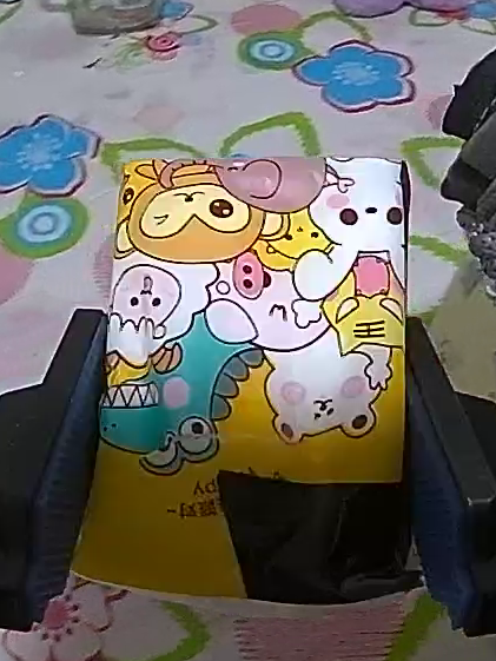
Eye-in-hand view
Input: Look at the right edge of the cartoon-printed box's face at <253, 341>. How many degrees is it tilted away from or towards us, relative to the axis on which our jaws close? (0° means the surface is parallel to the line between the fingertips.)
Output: 3° away
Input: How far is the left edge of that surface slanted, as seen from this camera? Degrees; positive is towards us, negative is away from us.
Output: 5
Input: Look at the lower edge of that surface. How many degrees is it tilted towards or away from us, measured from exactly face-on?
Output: 22° towards
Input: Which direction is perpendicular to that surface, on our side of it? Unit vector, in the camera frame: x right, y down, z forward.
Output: [0.07, -0.39, -0.92]
